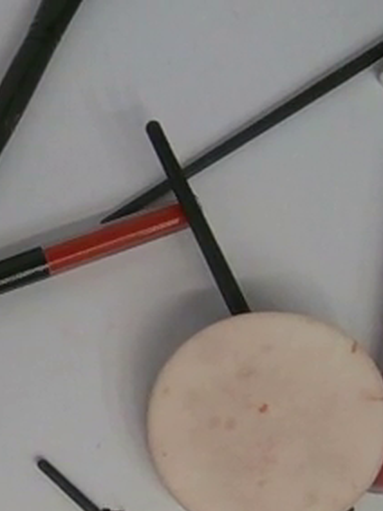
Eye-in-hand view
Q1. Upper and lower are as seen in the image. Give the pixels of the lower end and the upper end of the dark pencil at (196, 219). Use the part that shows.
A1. (241, 315) and (150, 122)

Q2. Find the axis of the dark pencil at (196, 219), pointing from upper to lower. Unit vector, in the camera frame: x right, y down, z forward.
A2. (0.43, 0.90, -0.06)

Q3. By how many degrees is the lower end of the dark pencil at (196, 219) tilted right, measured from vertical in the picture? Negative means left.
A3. 25

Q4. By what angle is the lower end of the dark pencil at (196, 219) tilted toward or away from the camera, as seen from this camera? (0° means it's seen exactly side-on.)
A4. toward by 6°

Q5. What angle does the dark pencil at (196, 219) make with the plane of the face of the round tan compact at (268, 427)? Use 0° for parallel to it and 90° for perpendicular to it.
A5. 2°

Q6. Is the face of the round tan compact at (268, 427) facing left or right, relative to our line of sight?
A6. right

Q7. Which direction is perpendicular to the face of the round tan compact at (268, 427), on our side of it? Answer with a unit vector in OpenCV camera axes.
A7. (0.15, -0.11, -0.98)

